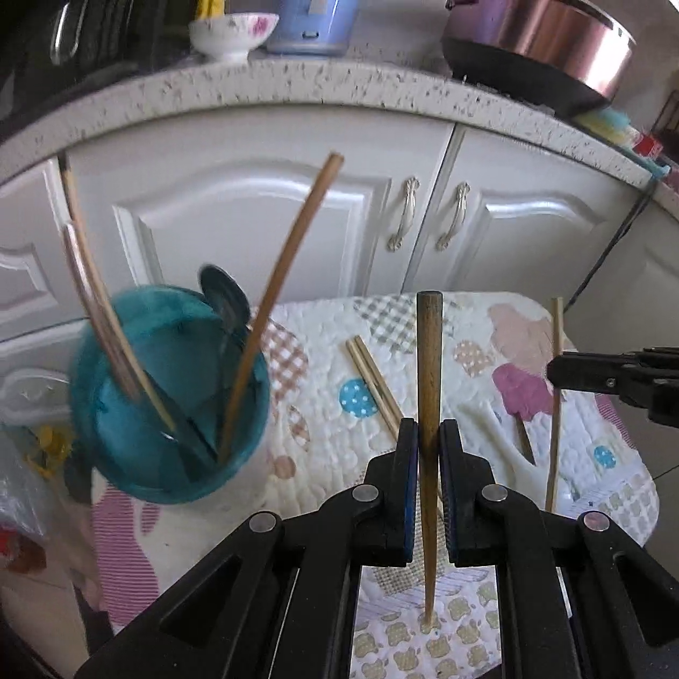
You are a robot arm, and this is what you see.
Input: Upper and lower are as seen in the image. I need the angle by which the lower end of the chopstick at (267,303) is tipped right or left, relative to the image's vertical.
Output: 21° left
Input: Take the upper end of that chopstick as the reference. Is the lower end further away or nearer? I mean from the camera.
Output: further away
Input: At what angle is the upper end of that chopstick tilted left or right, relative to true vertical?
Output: 30° right
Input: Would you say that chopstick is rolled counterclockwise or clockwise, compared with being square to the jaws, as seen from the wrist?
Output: clockwise
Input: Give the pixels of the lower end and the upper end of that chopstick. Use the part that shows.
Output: (221,463) and (339,154)
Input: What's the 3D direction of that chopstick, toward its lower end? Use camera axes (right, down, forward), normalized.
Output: [-0.40, 0.88, 0.25]
